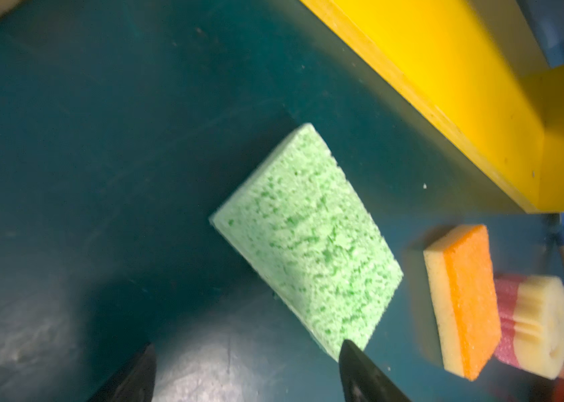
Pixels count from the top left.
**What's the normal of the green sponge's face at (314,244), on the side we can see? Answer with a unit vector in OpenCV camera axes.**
(0.53, -0.09, -0.84)

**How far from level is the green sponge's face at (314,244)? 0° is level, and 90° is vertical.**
3 deg

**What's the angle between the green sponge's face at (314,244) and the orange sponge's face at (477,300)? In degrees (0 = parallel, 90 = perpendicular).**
1 deg

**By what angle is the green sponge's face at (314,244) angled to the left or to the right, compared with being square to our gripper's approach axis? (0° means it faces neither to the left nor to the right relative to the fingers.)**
To the right by 25 deg

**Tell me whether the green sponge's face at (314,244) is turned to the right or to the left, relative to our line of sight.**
To the right

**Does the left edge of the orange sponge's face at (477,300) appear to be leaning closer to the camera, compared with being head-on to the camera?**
Yes

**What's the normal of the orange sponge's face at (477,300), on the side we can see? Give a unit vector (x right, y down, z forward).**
(0.55, -0.09, -0.83)

